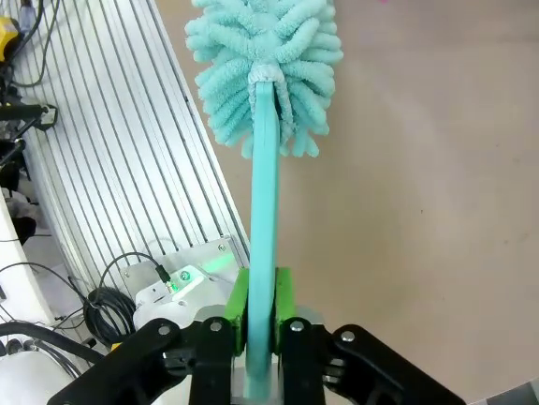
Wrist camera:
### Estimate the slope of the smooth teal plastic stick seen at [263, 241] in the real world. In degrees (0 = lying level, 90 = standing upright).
19°

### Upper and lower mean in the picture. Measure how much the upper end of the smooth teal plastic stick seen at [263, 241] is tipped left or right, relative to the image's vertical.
Right by 2°

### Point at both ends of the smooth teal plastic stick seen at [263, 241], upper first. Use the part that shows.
[267, 82] and [255, 399]

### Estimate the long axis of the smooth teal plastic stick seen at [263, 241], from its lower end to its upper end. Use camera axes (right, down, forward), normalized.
(0.03, -1.00, 0.09)

